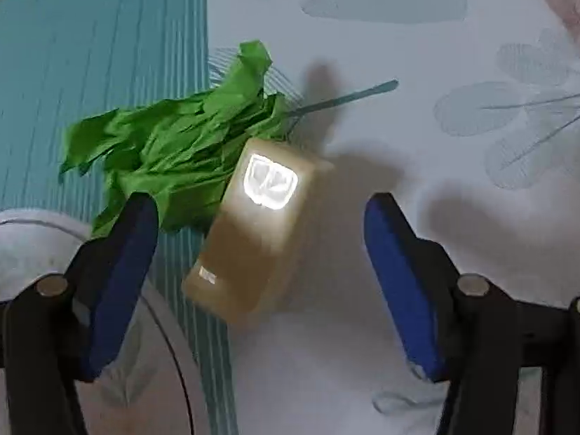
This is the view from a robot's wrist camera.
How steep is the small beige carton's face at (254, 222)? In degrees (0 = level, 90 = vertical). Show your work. Normal (right, down, forward): (-0.32, 0.09, -0.94)
Up: (-0.19, -0.28, -0.94)
Result: 23°
